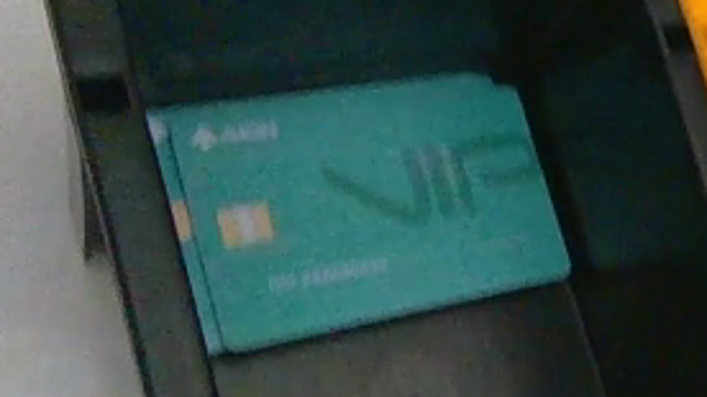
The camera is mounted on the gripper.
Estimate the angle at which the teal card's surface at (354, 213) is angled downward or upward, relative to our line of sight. 14° upward
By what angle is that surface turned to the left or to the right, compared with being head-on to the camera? 9° to the right
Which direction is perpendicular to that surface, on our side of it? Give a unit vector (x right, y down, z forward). x=0.15, y=-0.26, z=-0.95
